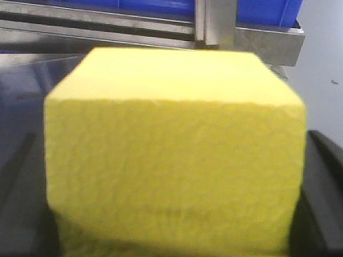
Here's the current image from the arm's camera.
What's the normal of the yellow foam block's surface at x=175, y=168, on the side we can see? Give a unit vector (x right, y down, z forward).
[0.03, 0.46, -0.89]
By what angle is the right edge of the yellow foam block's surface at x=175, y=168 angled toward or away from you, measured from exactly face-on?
2° away from me
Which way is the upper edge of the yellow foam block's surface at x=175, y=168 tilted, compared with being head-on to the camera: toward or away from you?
toward me
